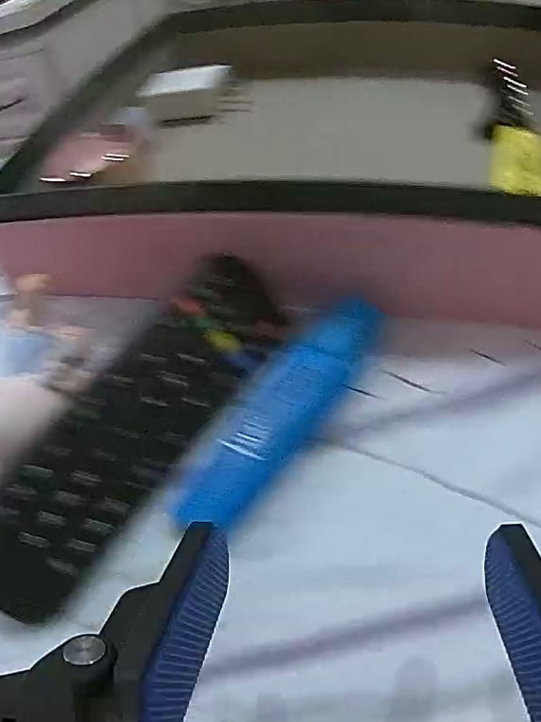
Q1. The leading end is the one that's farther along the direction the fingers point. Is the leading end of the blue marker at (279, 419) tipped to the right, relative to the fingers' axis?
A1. yes

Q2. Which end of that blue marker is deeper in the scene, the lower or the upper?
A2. the upper end

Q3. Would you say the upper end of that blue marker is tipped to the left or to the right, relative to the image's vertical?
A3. to the right

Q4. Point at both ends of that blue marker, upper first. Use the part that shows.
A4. (374, 306) and (186, 532)

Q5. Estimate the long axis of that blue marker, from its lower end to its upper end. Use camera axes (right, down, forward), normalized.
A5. [0.62, -0.70, 0.36]

